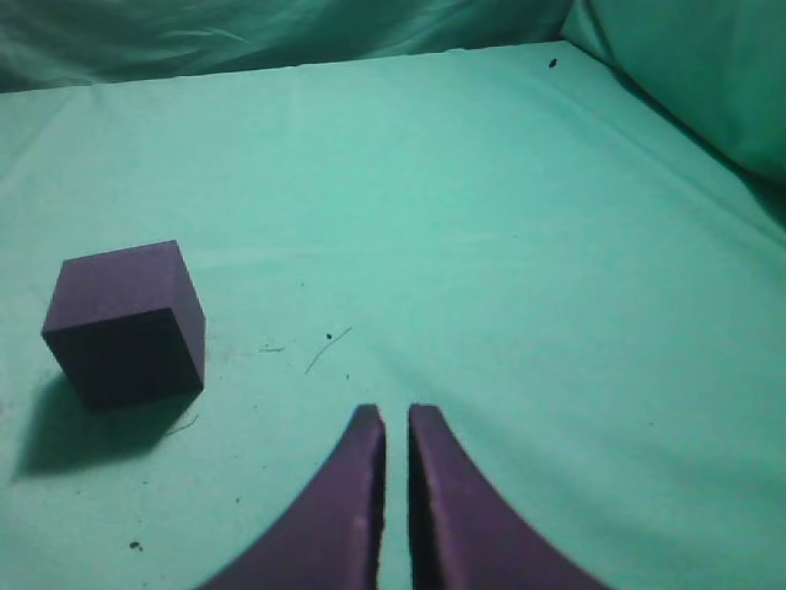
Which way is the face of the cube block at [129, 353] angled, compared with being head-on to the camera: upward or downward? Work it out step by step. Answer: Normal (right, down, forward): [0.25, 0.62, -0.74]
Result: Downward
